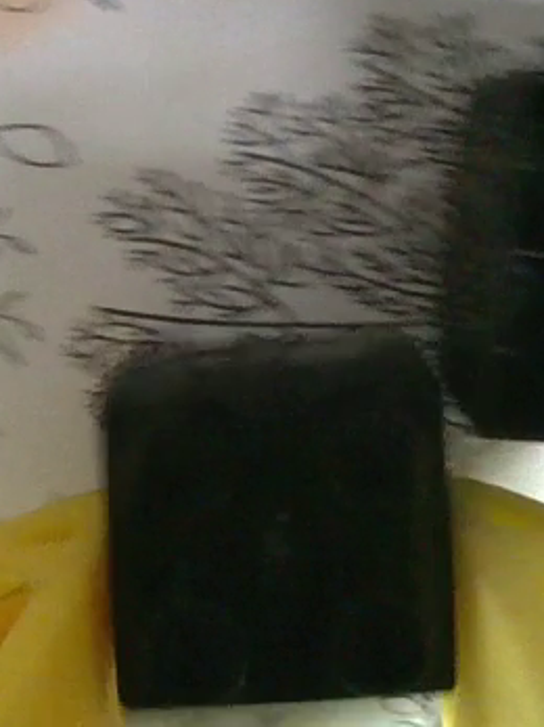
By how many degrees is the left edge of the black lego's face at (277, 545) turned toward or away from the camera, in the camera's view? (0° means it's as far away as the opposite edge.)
0 degrees.

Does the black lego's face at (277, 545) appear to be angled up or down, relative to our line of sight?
Down.

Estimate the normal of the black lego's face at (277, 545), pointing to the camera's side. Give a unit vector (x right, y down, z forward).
(-0.01, 0.10, -0.99)

